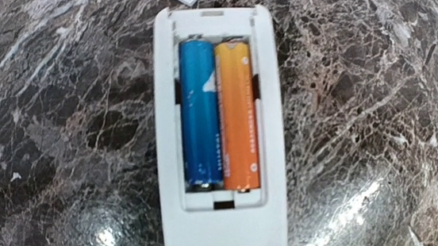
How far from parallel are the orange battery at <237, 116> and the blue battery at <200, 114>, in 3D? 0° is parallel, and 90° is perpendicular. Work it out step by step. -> Ends: lower <242, 190>; upper <231, 41>
Axis, upper to lower (right, down, forward): (0.07, 0.98, -0.16)
Other ends: upper <198, 39>; lower <204, 190>
Other axis, lower to upper: (-0.05, -0.99, 0.15)
Result: 1 degree.
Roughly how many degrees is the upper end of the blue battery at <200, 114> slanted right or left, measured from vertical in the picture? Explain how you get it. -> Ends: upper <198, 39>; lower <204, 190>
Result: 2 degrees left.
